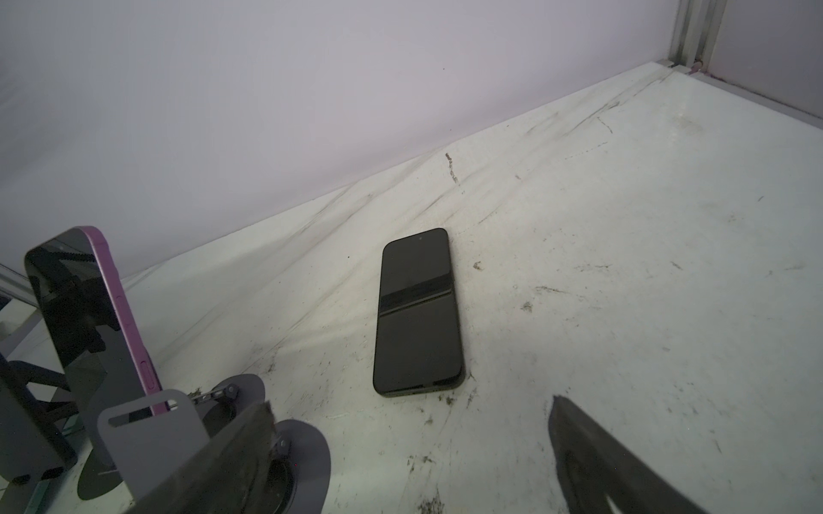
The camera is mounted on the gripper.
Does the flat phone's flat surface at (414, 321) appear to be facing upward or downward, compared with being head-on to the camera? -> upward
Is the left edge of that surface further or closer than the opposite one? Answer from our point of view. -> further
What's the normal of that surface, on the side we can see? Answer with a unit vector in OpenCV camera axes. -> [-0.36, -0.62, -0.70]
